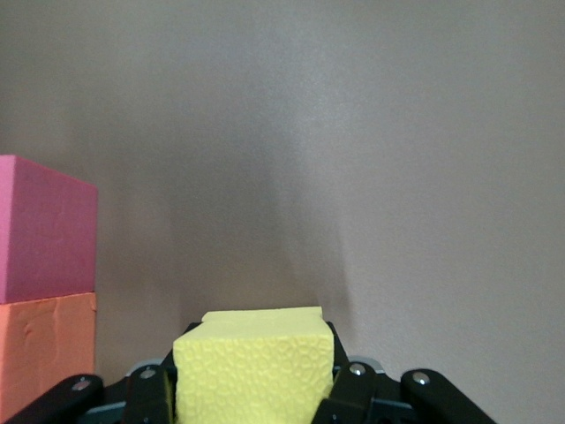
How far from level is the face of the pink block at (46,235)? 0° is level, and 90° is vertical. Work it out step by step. Normal (right, down, forward): x=0.99, y=-0.08, z=-0.07
Up: x=-0.02, y=-0.17, z=-0.99
Result: 87°.
